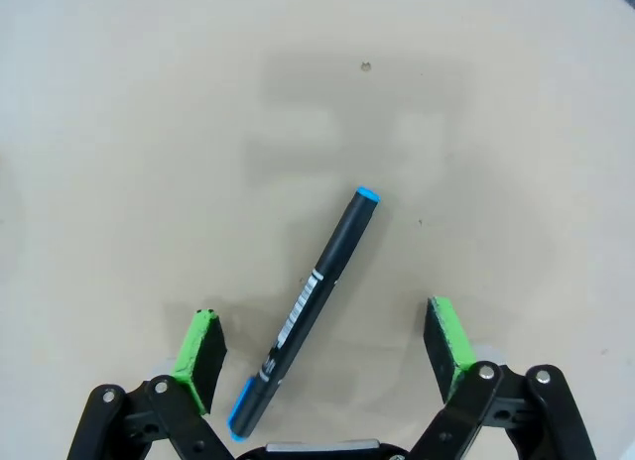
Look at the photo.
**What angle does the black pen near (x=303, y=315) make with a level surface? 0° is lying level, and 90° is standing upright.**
1 deg

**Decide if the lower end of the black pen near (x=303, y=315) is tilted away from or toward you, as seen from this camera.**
away

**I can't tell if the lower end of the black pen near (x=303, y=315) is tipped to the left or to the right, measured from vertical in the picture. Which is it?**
left

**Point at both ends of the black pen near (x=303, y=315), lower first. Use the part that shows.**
(x=232, y=439) and (x=371, y=190)

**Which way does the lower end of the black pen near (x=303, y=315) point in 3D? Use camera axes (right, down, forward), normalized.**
x=-0.45, y=0.87, z=0.22

